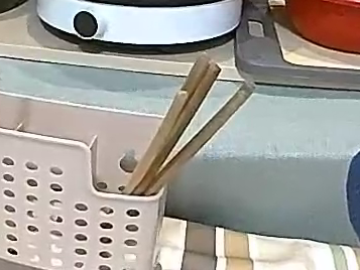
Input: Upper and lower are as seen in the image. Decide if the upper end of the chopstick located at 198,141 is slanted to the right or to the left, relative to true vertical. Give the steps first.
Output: Ends: upper 251,85; lower 144,195
Axis, lower to upper (right, down, forward): (0.51, -0.55, -0.66)
Up: (0.08, -0.90, -0.44)
Result: to the right
